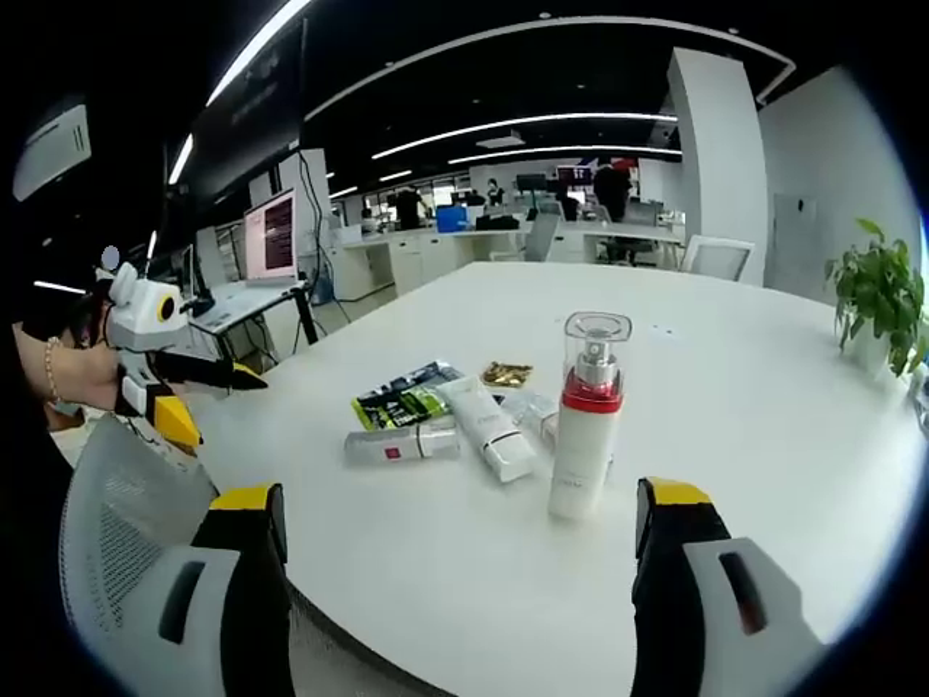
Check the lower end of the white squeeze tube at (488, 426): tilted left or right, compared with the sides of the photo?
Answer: Right.
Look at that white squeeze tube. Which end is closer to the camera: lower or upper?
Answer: Lower.
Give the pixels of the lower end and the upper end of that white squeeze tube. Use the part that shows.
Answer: (524, 477) and (452, 375)
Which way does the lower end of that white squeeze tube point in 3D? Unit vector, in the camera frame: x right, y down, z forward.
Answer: (0.31, 0.32, -0.90)
